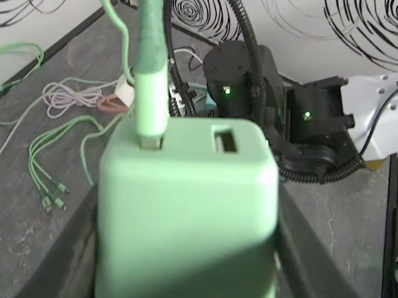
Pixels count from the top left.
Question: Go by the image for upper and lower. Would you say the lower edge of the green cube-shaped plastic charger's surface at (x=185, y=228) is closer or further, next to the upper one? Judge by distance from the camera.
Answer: Further

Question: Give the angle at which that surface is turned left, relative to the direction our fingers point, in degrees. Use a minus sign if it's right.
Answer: 1

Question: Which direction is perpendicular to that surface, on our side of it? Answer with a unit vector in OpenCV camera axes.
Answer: [0.02, 0.46, -0.89]

